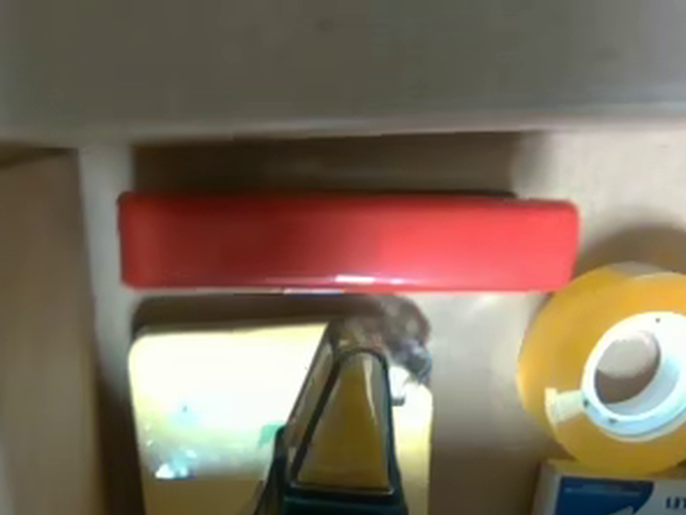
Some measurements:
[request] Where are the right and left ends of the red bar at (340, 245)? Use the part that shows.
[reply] (576, 245) and (120, 245)
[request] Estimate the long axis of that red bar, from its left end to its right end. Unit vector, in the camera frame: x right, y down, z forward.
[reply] [1.00, 0.01, 0.06]
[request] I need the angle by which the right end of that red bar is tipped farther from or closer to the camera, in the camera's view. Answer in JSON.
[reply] {"direction": "farther", "degrees": 3}
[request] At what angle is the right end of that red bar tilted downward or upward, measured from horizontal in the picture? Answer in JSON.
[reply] {"direction": "none", "degrees": 0}
